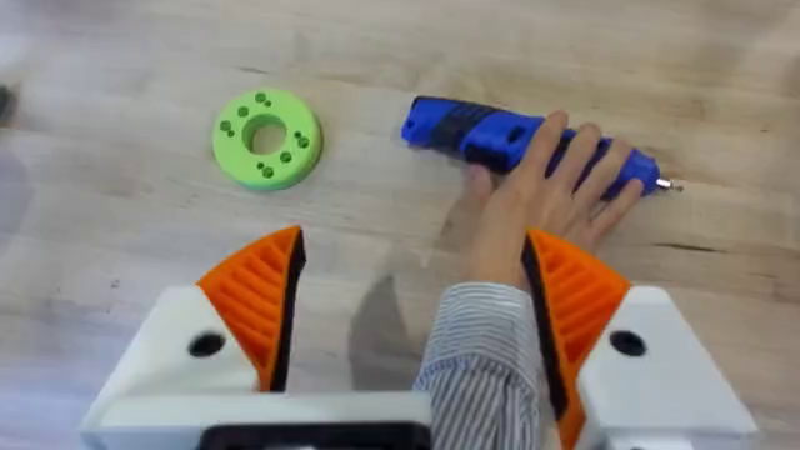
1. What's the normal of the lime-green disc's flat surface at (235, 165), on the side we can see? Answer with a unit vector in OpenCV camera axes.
(0.13, 0.06, -0.99)
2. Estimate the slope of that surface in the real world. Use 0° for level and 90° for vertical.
5°
